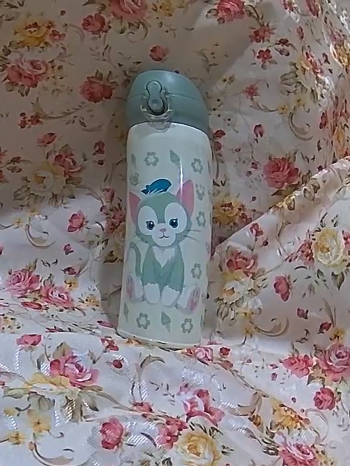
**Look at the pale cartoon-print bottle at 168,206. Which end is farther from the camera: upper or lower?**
upper

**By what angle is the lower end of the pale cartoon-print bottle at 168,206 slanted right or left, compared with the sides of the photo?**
left by 2°

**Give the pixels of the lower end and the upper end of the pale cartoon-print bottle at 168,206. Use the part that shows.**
156,343 and 163,70

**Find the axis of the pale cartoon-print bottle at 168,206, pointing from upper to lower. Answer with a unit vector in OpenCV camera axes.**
[-0.10, 0.99, -0.08]

